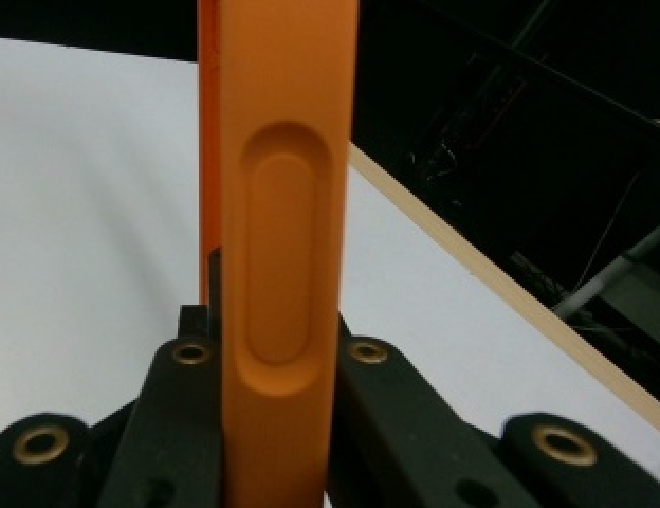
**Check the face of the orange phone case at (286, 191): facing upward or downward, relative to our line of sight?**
Down.

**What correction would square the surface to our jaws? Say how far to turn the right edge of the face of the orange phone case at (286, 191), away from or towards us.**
Turn it away from us by 2°.

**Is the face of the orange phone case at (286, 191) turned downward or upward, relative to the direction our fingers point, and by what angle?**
Down by 2°.

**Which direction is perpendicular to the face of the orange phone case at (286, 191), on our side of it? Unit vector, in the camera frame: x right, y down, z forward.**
[0.20, 0.34, -0.92]

